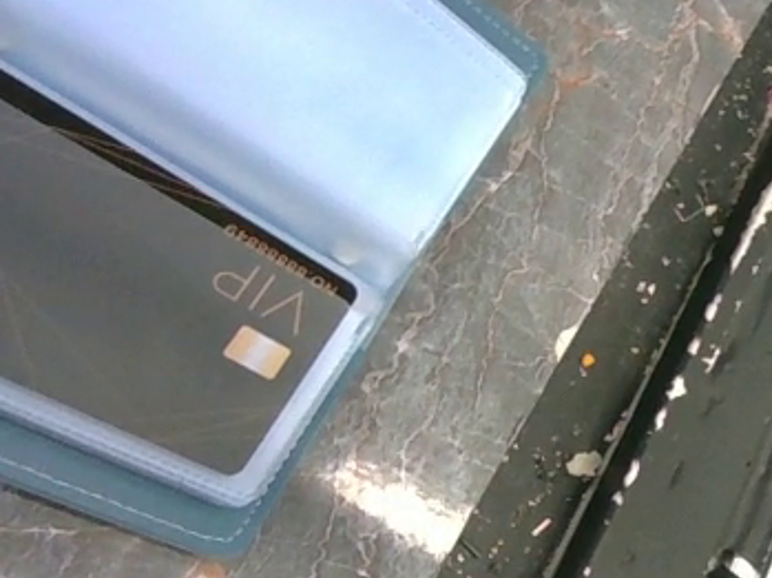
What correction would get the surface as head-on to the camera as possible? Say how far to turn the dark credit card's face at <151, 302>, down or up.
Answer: Turn it 11 deg down
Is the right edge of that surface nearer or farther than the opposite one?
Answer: Farther
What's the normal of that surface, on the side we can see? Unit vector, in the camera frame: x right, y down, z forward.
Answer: x=0.34, y=-0.20, z=-0.92
